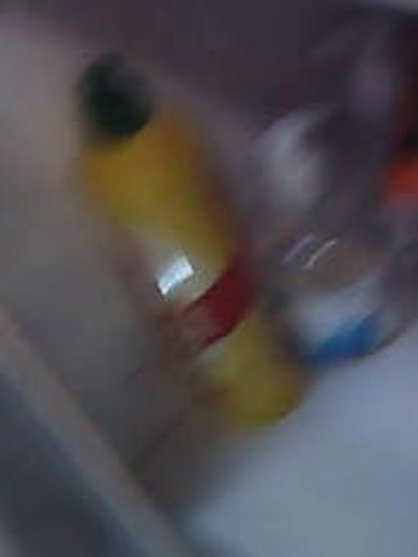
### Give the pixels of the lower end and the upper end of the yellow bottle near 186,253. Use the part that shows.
266,424 and 97,61

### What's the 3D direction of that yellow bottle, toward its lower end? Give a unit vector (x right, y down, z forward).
[0.33, 0.72, 0.61]

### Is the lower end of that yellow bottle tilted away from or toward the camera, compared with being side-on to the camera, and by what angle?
37° away

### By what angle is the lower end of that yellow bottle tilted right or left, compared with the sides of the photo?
25° right

